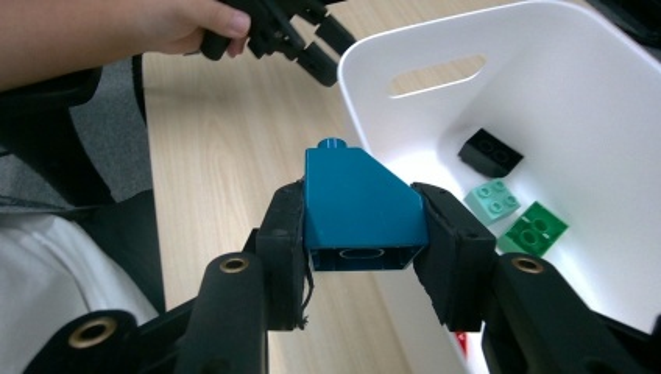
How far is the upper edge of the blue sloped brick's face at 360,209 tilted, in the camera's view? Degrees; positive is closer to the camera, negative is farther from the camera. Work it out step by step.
Normal (right, down, forward): [0.01, -0.64, -0.77]
Result: -36
